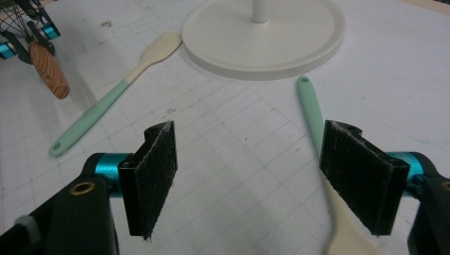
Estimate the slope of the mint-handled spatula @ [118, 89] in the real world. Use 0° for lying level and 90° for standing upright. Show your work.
Ends: left [51, 155]; right [176, 31]
Axis, right to left (right, down, forward): [-0.41, 0.74, -0.54]
Up: [-0.11, -0.61, -0.79]
Result: 1 degree
